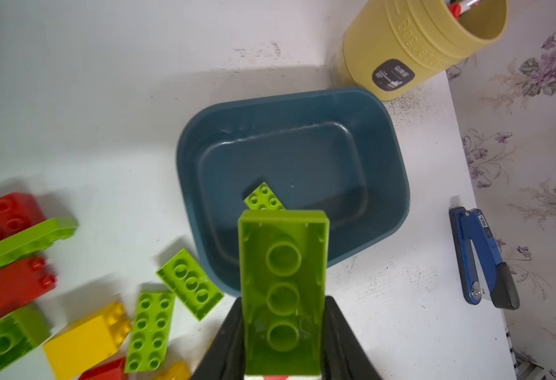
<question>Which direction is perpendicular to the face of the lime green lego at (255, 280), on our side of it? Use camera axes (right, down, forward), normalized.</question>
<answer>x=-0.03, y=0.10, z=-0.99</answer>
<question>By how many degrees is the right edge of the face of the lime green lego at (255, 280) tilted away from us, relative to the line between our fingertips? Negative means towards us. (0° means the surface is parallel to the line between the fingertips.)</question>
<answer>0</answer>
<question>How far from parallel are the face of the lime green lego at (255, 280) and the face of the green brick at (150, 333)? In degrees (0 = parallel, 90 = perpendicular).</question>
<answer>22°</answer>
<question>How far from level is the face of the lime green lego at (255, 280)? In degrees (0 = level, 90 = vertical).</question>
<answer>23°</answer>
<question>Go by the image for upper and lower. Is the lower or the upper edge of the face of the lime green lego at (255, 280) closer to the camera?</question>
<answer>upper</answer>
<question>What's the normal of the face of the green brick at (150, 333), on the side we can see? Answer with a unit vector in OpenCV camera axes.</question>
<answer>x=0.30, y=-0.10, z=-0.95</answer>
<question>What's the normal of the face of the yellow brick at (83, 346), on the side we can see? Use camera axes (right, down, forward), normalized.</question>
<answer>x=0.31, y=-0.09, z=-0.95</answer>
